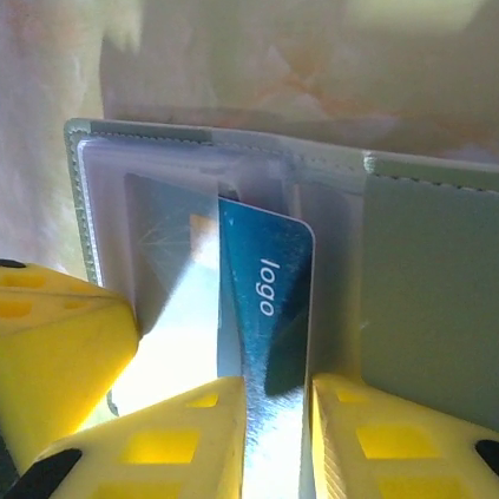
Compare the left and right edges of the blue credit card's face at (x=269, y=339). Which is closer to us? The right edge
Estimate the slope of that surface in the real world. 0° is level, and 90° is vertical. 10°
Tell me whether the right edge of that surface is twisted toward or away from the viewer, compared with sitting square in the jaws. Toward the viewer
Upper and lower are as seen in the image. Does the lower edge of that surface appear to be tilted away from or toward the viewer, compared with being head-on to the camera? Away from the viewer
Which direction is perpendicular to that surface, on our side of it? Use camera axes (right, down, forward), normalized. (-0.57, 0.33, -0.75)
